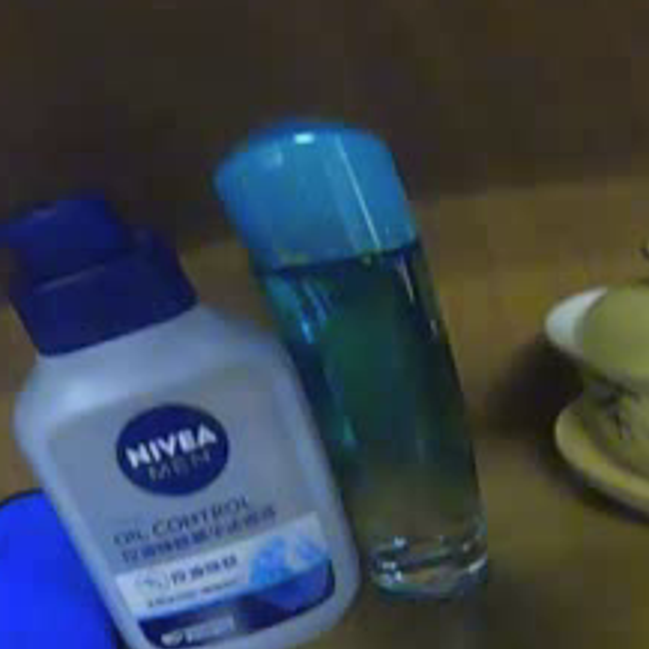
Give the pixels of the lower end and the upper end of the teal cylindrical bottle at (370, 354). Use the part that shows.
(427, 598) and (287, 121)

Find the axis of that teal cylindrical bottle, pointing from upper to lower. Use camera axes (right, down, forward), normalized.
x=0.21, y=0.91, z=0.35

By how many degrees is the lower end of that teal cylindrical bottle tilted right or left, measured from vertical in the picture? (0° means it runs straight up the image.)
16° right

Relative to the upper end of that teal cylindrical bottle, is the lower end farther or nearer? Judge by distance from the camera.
farther

